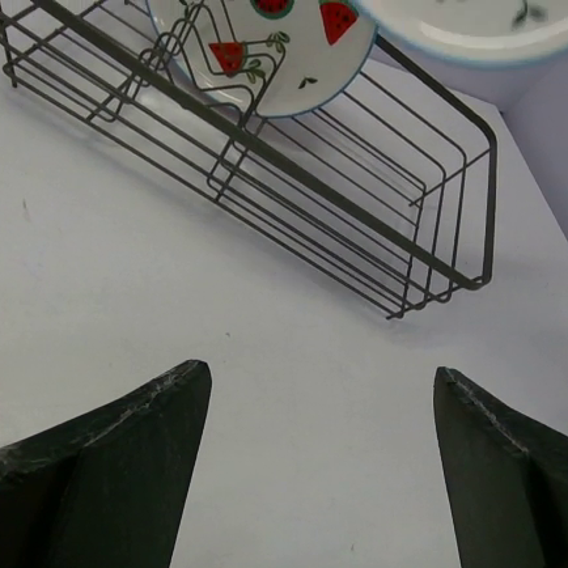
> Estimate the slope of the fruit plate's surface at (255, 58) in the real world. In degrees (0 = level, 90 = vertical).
72°.
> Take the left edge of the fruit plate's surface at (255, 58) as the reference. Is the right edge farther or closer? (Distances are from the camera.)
Closer.
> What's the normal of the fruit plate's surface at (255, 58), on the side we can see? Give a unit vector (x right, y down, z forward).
(-0.20, 0.47, -0.86)
